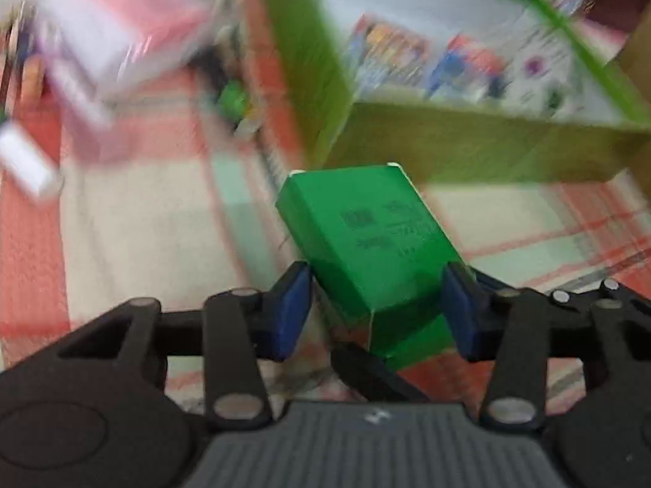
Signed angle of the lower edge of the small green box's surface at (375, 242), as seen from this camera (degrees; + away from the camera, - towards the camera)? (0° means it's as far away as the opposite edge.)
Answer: -35
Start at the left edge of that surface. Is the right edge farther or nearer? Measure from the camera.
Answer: Farther.
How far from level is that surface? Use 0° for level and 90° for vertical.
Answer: 2°.
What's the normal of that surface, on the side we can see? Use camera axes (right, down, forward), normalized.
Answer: x=0.26, y=-0.54, z=-0.80
